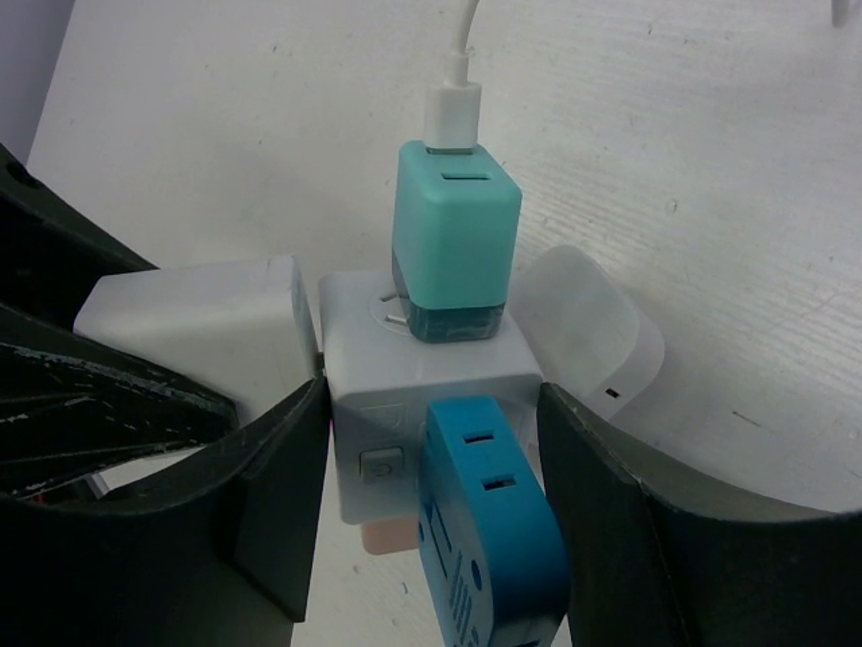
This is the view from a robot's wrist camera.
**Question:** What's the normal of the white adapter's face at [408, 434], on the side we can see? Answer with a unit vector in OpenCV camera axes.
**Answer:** x=0.16, y=0.47, z=-0.87

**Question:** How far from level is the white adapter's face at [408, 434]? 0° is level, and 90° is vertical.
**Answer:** 55°

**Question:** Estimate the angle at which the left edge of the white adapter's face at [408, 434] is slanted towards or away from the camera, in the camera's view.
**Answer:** towards the camera by 9°

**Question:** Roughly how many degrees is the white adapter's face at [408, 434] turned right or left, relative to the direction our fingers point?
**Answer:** right by 11°

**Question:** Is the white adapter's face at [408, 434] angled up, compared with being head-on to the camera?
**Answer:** no

